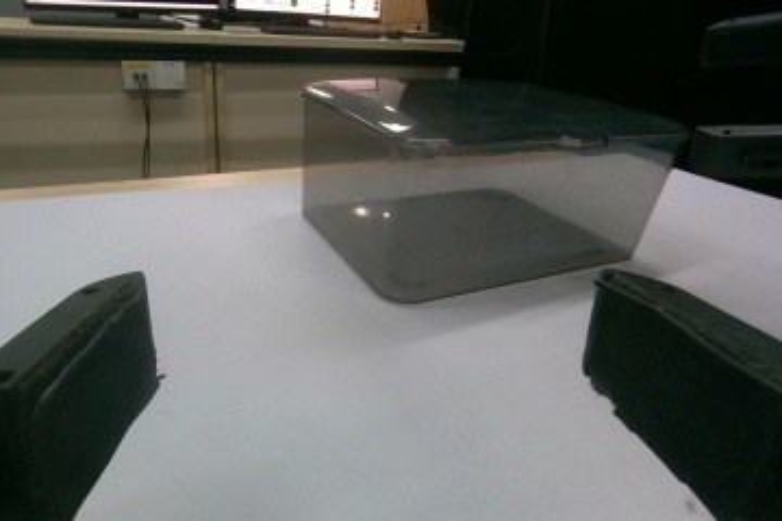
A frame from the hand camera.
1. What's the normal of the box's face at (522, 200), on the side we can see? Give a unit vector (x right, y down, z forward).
[0.48, 0.47, -0.74]
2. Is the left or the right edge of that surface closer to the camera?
Left.
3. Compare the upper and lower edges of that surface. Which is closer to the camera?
Upper.
